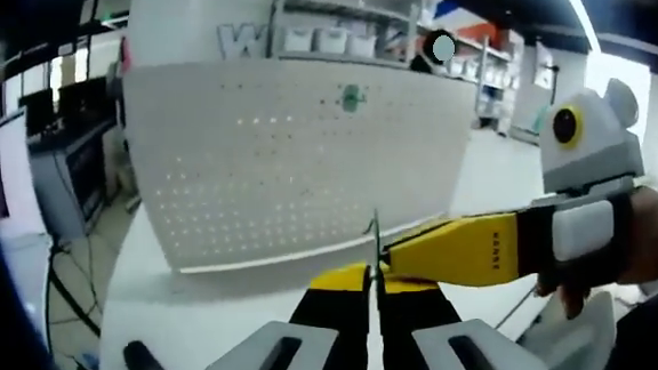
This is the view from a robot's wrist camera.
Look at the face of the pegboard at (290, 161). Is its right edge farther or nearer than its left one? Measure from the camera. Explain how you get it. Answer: Normal (right, down, forward): (0.37, 0.44, -0.82)
Result: Farther.
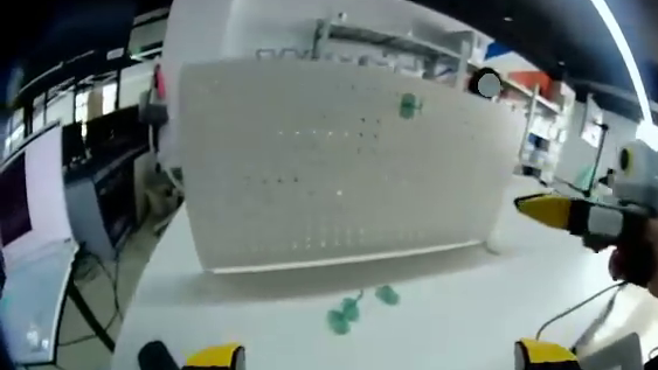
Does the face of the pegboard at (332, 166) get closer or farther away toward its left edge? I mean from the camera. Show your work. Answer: Normal (right, down, forward): (0.21, 0.35, -0.91)
Result: Closer.
